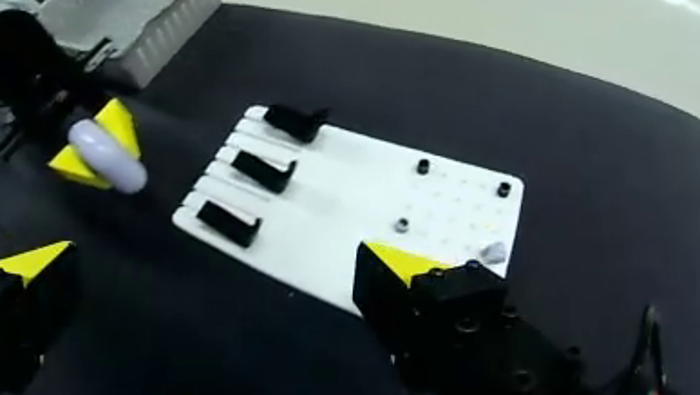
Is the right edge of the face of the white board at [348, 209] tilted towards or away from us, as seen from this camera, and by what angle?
towards by 4 degrees
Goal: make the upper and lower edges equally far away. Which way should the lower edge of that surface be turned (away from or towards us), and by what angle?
turn it away from us by 27 degrees
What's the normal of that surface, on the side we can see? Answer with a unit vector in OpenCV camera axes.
x=-0.05, y=-0.47, z=-0.88
